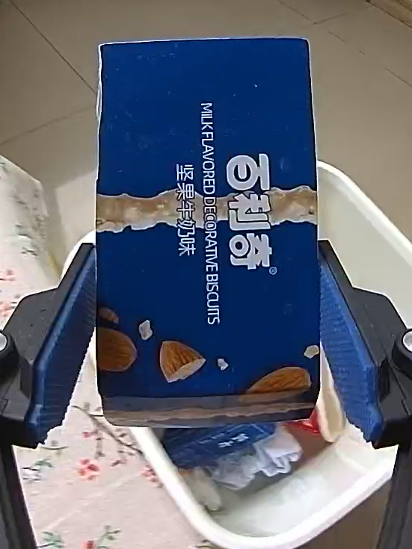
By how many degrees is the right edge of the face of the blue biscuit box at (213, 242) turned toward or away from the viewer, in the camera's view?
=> 1° away from the viewer
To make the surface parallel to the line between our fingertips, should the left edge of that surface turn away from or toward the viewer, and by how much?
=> turn it 1° toward the viewer
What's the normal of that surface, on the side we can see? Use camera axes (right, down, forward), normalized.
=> (-0.01, 0.10, -0.99)
